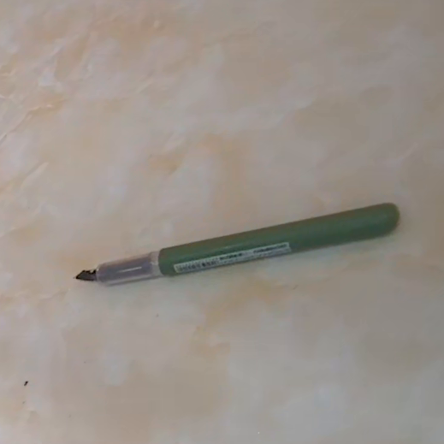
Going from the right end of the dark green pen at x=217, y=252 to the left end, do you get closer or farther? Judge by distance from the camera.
Farther
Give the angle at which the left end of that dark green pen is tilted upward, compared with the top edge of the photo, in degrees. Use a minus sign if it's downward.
-11
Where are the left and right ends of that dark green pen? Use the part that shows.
x=77, y=279 and x=399, y=217
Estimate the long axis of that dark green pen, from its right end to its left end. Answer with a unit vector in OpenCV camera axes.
x=-0.93, y=0.14, z=0.33
